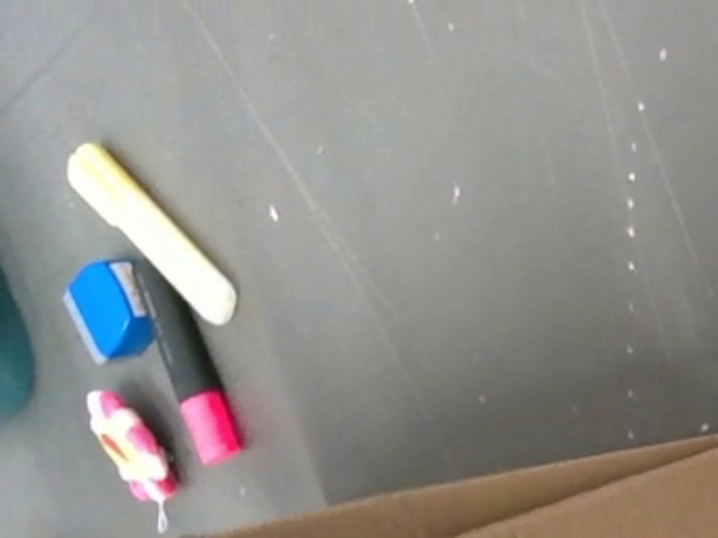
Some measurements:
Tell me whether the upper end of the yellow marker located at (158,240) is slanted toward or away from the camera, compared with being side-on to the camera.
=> away
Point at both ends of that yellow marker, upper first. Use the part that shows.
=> (71,153) and (234,316)
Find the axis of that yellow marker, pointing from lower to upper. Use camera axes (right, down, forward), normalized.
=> [-0.59, -0.58, 0.56]
